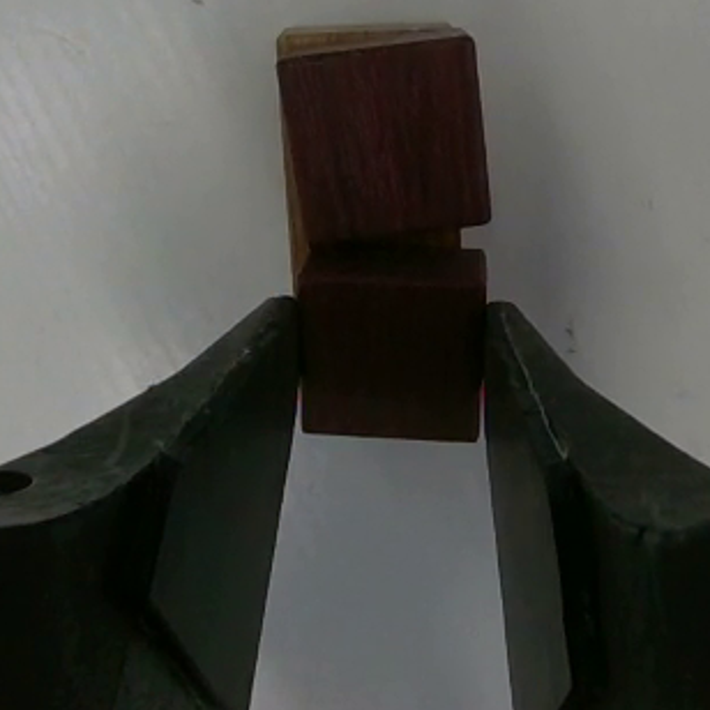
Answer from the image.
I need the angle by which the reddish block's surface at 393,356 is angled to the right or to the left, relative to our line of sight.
3 deg to the left
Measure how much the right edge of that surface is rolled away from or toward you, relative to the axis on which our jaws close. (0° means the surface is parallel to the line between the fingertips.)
1 deg toward me
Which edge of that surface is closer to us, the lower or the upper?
the upper edge
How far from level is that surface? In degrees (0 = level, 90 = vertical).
4 deg
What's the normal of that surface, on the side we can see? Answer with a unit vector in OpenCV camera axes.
(-0.09, 0.45, -0.89)
